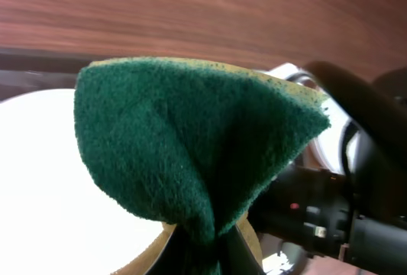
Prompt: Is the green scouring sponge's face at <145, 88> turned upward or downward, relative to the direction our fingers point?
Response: Up

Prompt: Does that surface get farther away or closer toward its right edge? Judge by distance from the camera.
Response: Closer

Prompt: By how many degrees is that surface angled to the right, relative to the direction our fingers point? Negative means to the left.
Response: -5

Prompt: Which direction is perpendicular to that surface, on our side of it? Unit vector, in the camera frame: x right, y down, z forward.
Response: [-0.09, 0.08, -0.99]

